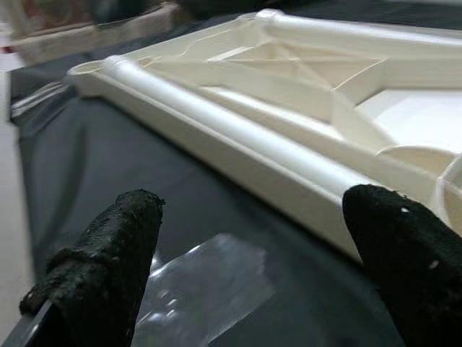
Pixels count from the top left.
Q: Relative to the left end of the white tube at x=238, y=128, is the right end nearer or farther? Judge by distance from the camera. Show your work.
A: Ends: right x=367, y=193; left x=103, y=61
Axis, left to right (right, down, forward): (0.65, 0.42, -0.63)
Result: nearer
